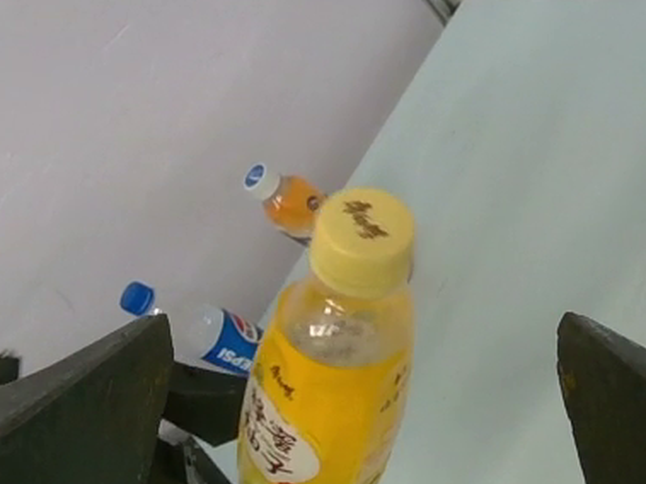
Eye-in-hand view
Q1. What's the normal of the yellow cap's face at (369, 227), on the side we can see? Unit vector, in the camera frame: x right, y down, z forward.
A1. [0.00, -0.61, -0.79]

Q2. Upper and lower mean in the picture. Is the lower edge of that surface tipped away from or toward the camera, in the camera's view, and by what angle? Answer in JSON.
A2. {"direction": "toward", "degrees": 39}

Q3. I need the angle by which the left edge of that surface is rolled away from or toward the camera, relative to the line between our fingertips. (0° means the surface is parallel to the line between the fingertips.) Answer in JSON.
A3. {"direction": "toward", "degrees": 4}

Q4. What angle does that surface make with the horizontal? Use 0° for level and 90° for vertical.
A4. 41 deg

